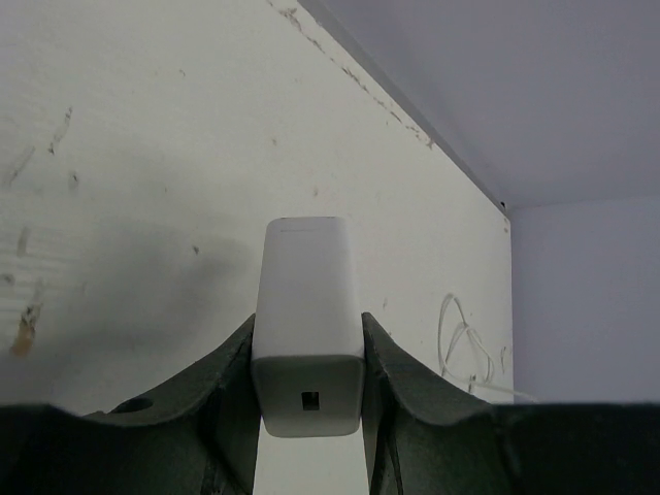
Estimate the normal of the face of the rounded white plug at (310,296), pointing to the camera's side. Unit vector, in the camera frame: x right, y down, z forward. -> [-0.01, -0.70, -0.72]
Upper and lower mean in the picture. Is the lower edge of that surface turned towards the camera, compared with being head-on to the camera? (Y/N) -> Y
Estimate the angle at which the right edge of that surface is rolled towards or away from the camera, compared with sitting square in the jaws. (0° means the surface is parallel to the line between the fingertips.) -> 1° towards
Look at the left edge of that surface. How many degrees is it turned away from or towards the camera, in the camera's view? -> 3° away
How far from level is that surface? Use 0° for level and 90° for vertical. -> 64°
